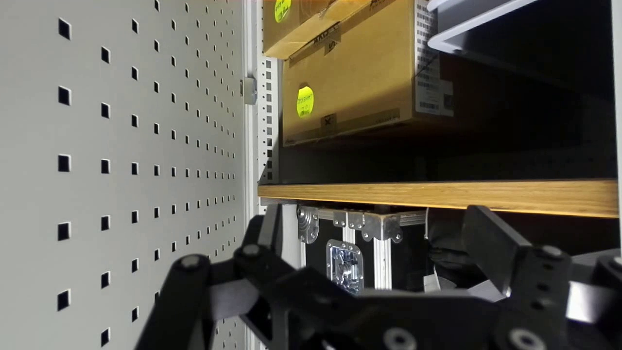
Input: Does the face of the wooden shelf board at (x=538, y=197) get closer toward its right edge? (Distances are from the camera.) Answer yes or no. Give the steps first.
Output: Normal (right, down, forward): (-0.87, -0.05, -0.50)
Result: Yes
